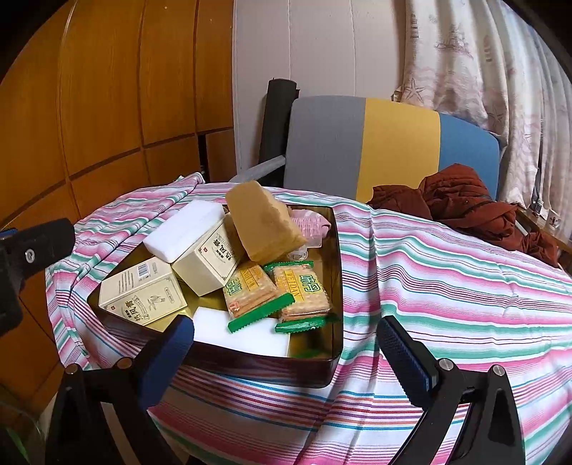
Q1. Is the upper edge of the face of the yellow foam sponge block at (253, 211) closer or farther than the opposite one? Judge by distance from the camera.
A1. farther

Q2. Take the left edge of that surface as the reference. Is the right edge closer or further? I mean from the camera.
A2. closer

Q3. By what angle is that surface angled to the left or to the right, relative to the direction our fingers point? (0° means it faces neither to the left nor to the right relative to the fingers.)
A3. to the left by 14 degrees

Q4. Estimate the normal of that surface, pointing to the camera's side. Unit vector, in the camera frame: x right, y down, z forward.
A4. [-0.22, -0.24, -0.95]

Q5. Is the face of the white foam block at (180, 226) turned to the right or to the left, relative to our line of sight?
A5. to the left

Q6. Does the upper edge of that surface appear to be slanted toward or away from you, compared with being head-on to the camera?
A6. away from me

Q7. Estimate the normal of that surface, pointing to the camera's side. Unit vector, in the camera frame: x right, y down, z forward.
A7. [-0.11, -0.76, -0.64]

